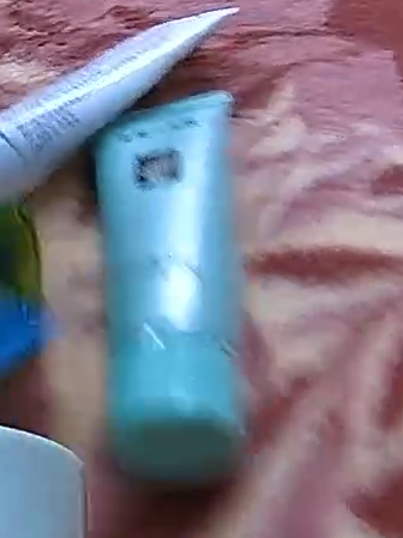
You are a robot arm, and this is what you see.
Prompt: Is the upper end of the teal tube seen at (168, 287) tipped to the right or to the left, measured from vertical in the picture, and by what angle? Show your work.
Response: Ends: upper (154, 93); lower (171, 483)
Result: Left by 2 deg.

